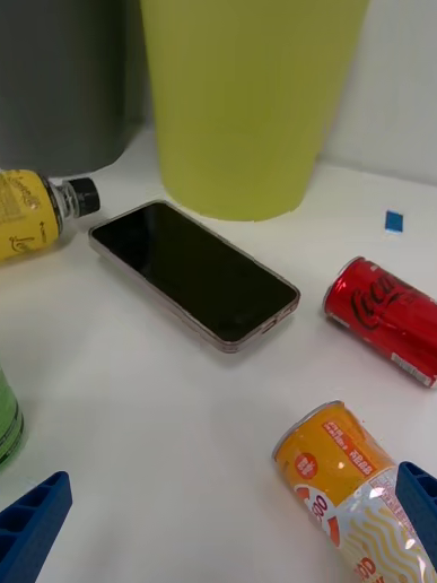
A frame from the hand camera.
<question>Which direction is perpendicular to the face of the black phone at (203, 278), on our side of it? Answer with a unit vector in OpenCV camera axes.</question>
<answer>x=0.07, y=-0.74, z=-0.67</answer>
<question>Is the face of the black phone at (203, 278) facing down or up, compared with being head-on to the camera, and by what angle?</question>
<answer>up by 49 deg</answer>
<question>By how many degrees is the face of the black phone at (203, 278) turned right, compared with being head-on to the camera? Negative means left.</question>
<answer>4</answer>
